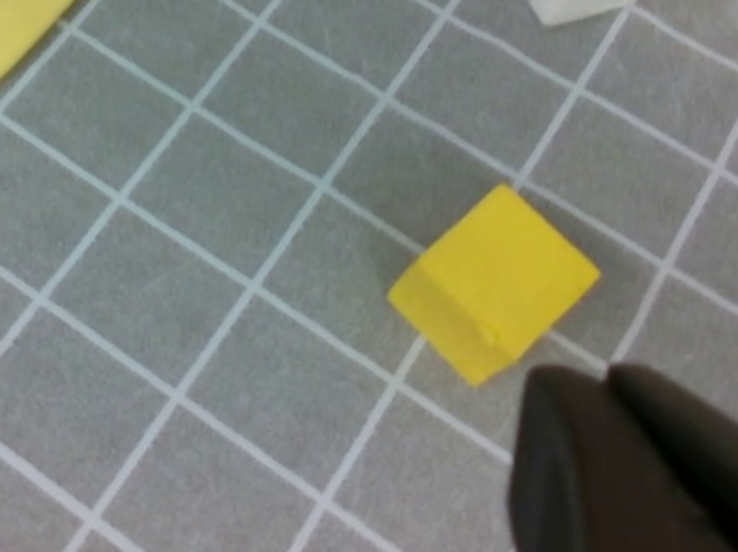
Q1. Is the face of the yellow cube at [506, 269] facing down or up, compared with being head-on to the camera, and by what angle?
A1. 18 deg up.

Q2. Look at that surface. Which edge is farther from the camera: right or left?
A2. The right edge.

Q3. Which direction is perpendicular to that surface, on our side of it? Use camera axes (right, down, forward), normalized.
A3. (0.22, -0.29, -0.93)

